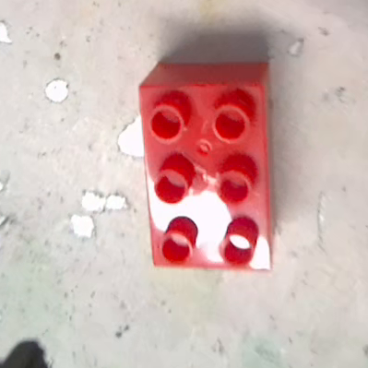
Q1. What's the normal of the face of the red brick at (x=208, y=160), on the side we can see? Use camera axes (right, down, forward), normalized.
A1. x=-0.15, y=0.39, z=-0.91

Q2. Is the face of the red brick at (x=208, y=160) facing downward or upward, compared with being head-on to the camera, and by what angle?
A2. 21 deg down.

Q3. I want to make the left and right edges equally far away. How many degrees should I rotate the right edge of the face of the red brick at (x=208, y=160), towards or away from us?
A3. Turn it 7 deg away from us.

